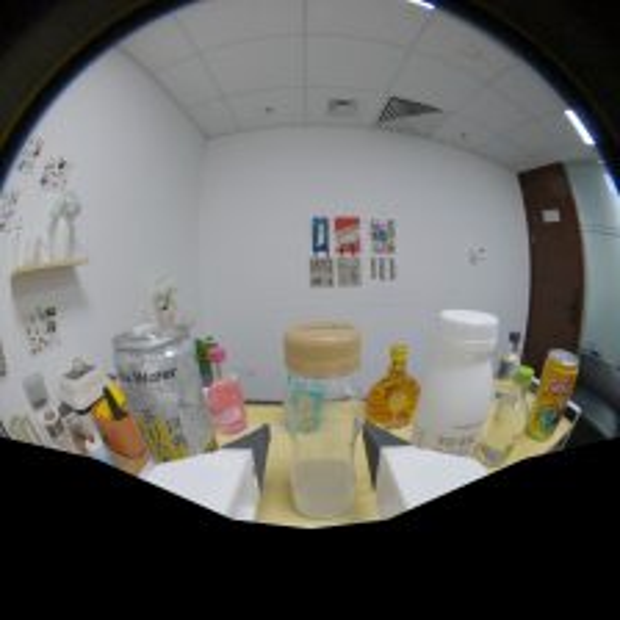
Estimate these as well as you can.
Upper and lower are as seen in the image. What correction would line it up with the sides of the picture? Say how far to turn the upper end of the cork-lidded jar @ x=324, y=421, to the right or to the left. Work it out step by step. Ends: upper x=321, y=322; lower x=324, y=516
Result: Turn it right by 1°.
